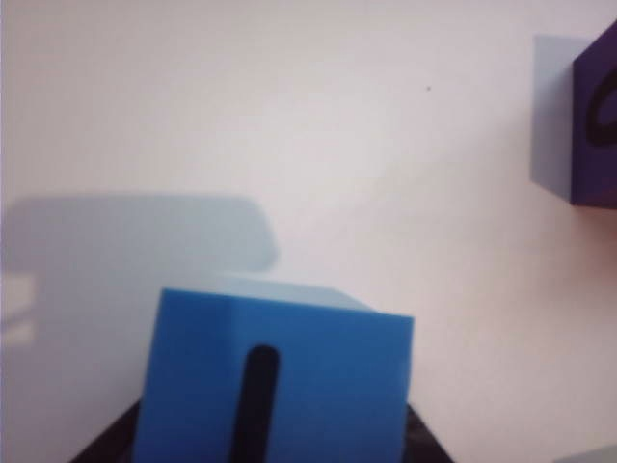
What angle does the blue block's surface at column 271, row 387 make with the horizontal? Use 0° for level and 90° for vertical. 5 degrees
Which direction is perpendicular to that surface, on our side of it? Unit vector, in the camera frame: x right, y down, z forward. [0.06, -0.18, -0.98]
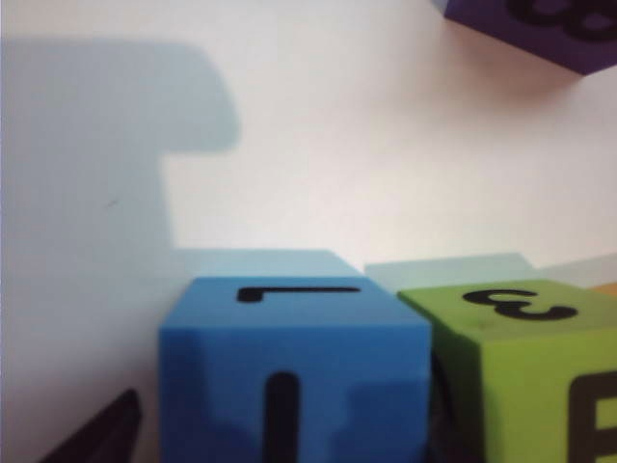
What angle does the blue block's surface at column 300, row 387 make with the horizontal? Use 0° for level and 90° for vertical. 1 degree
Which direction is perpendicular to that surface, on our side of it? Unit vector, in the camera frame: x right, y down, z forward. [0.09, 0.07, -0.99]
